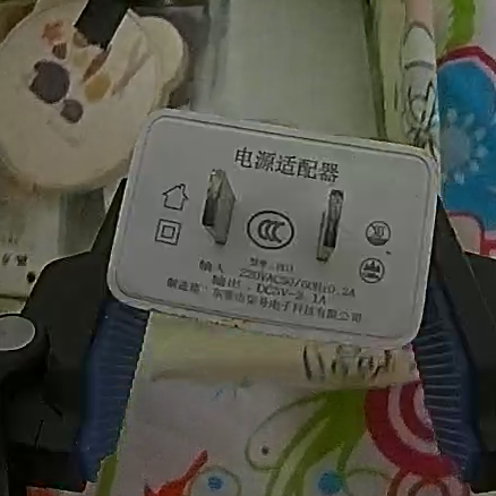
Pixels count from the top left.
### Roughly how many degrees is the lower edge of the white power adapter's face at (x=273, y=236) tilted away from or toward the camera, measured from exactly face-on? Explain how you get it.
Normal (right, down, forward): (-0.12, -0.09, -0.99)
Result: Toward by 6 deg

